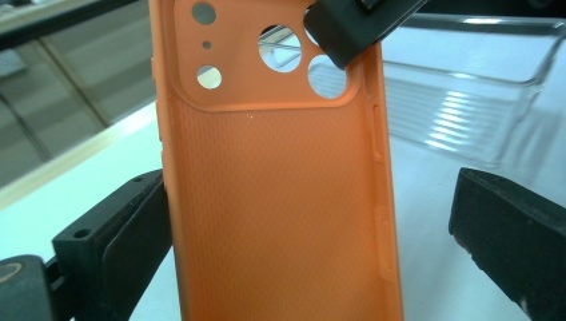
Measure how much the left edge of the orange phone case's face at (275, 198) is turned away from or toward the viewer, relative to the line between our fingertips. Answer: Toward the viewer by 12 deg
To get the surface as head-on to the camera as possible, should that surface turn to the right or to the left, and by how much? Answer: Turn it to the left by 11 deg
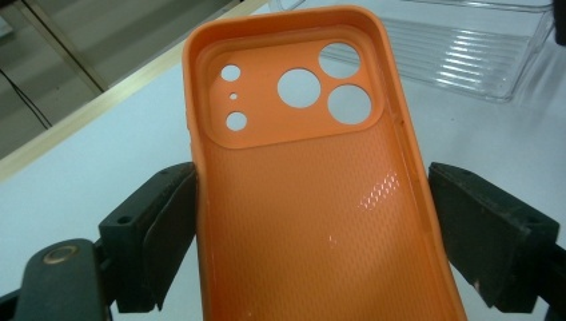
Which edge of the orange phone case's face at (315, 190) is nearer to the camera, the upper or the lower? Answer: The lower edge
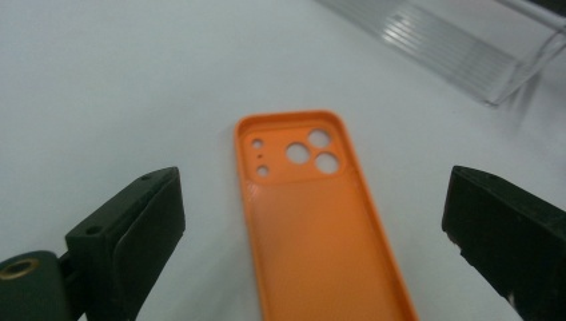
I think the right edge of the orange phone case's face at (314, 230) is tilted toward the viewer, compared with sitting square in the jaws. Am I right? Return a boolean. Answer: False
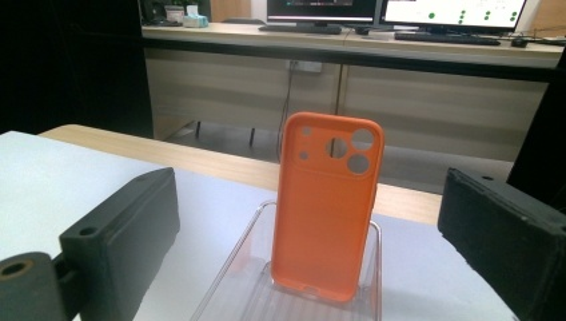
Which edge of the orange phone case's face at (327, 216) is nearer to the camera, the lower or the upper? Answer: The upper edge
